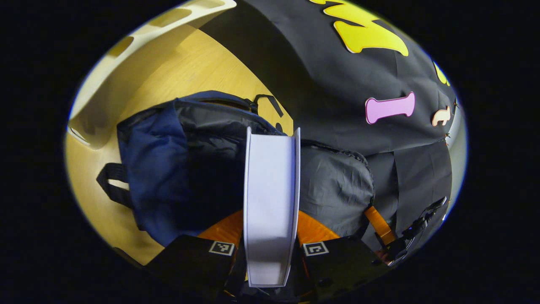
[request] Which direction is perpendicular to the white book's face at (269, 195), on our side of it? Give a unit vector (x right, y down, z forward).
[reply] (0.05, -0.16, -0.99)
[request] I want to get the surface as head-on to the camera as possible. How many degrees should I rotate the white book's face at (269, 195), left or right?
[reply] Turn it left by 3°.
